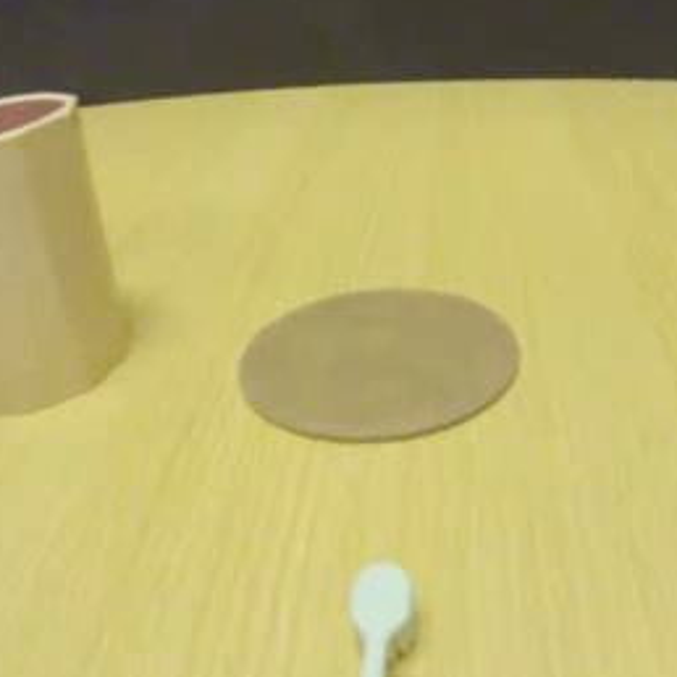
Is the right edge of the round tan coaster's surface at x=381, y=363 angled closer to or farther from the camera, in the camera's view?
Closer to the camera.
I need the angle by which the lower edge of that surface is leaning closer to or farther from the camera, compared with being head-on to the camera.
56 degrees closer to the camera.
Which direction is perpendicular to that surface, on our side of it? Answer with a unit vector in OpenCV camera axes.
x=-0.11, y=-0.84, z=-0.53
